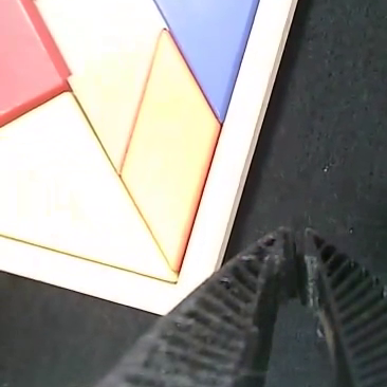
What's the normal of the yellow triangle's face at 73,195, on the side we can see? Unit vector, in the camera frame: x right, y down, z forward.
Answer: [-0.29, -0.01, -0.96]
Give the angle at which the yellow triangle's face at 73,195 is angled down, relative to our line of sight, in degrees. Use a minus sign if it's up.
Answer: -1
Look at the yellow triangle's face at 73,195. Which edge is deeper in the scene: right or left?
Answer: The left edge
